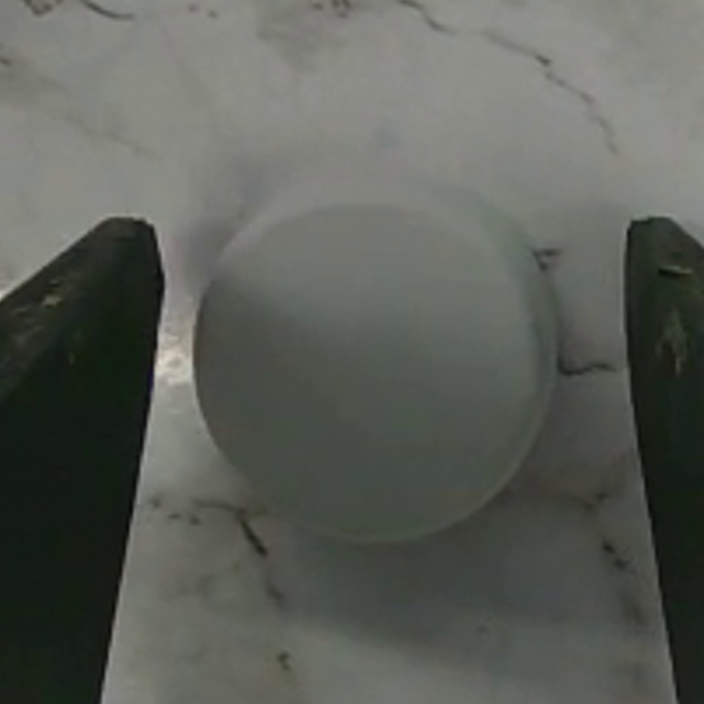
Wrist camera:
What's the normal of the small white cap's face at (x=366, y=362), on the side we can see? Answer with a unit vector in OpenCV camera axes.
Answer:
(-0.16, 0.24, -0.96)
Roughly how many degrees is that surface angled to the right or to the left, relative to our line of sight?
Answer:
9 degrees left
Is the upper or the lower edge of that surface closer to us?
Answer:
upper
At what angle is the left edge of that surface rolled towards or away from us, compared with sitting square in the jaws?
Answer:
5 degrees away
